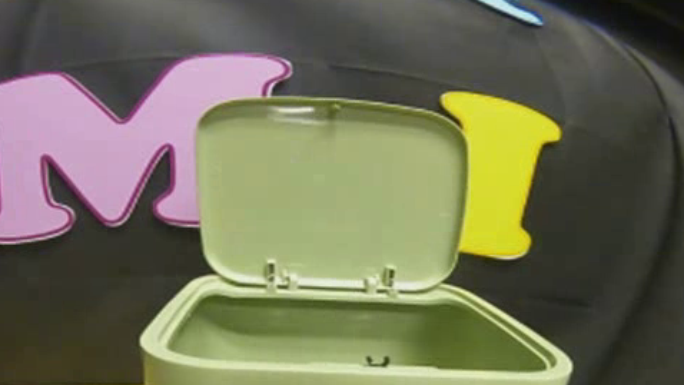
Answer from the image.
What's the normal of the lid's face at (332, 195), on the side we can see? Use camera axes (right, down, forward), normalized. (0.16, 0.16, -0.97)
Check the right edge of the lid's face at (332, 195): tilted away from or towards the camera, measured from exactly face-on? away
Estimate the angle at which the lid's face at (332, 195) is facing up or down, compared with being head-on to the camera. 10° down
